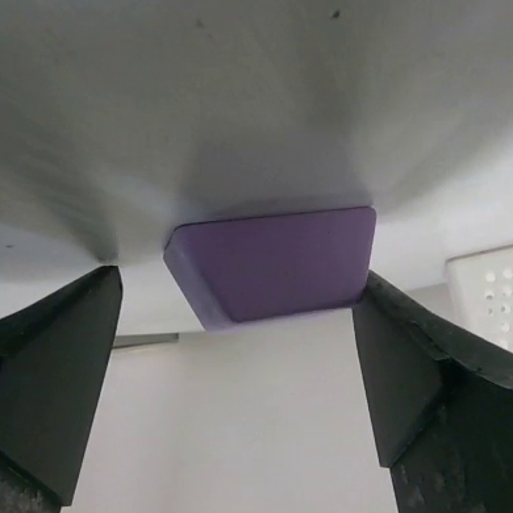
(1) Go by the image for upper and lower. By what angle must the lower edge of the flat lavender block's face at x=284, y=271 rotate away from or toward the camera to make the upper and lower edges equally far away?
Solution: Turn it 3° away from the camera
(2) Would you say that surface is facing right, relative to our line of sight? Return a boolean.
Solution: True
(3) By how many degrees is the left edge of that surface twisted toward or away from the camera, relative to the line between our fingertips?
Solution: 15° toward
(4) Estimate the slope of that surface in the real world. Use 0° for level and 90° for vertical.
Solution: 82°
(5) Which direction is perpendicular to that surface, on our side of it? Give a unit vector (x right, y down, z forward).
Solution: (0.26, -0.07, -0.96)
